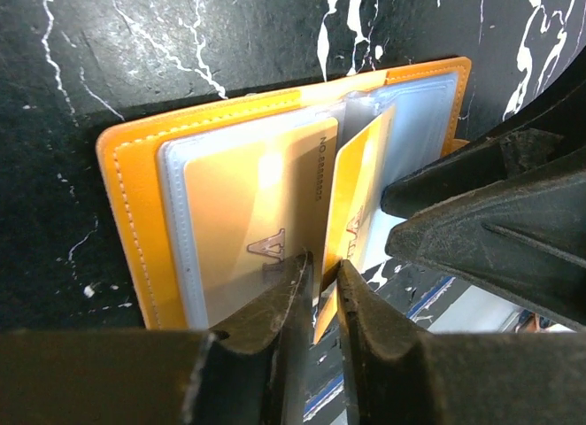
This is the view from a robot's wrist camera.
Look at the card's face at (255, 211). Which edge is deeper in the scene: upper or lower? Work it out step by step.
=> Normal (right, down, forward): x=0.60, y=0.45, z=-0.67
Result: Lower.
